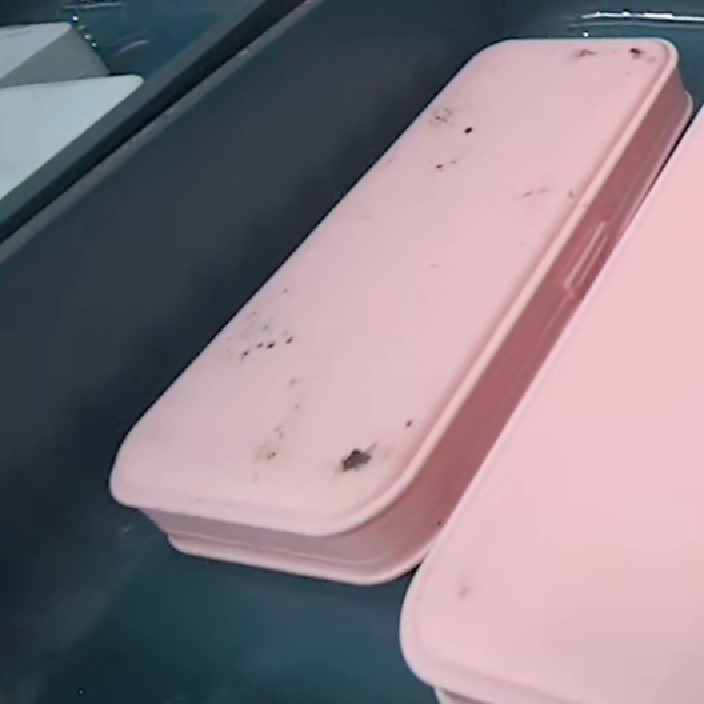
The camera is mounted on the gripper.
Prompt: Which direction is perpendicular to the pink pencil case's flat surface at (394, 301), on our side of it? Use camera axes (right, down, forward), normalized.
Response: (-0.39, -0.67, -0.63)

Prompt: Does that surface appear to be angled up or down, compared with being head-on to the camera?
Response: up

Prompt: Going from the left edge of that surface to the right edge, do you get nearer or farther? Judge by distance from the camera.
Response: nearer

